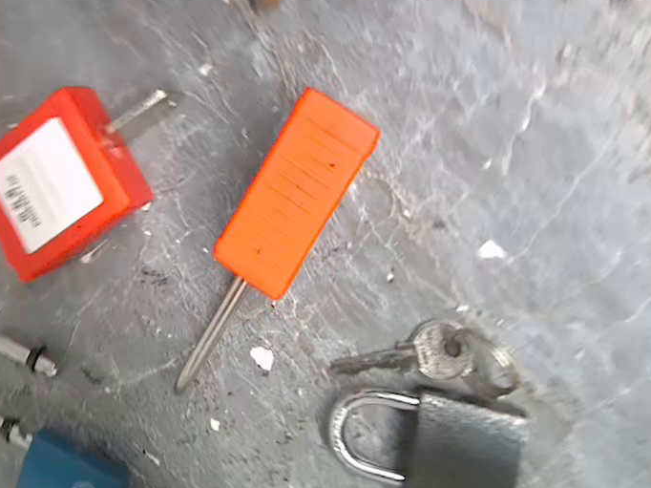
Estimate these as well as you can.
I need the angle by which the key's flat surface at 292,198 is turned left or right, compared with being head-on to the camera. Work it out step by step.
Normal (right, down, forward): [-0.09, 0.17, -0.98]
Result: Left by 8 degrees.
